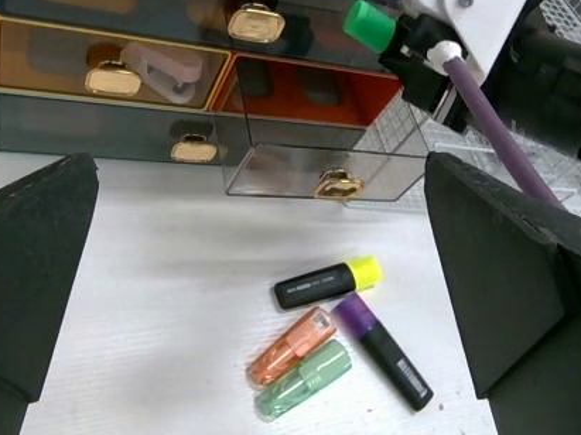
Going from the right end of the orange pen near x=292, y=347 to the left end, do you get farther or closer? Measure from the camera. closer
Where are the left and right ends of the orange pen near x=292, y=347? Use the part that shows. x=253, y=381 and x=330, y=314
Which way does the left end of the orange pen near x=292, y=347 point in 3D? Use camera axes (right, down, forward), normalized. x=-0.70, y=0.44, z=-0.56
